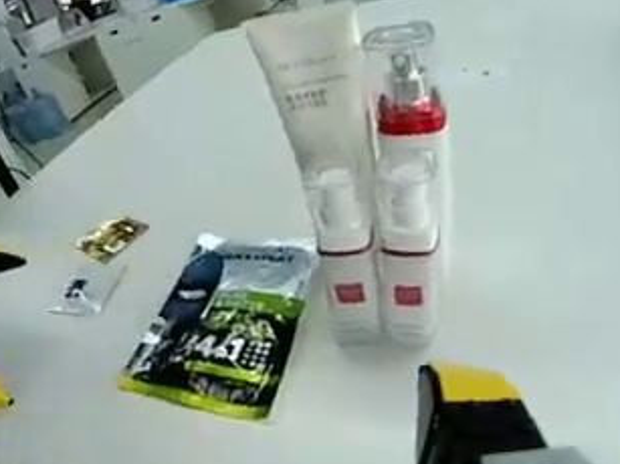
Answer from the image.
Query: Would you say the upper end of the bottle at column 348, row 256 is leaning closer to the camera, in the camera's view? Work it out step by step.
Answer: Ends: upper column 336, row 167; lower column 355, row 346
Axis, lower to upper (right, down, forward): x=-0.16, y=-0.83, z=-0.54
Result: Yes.
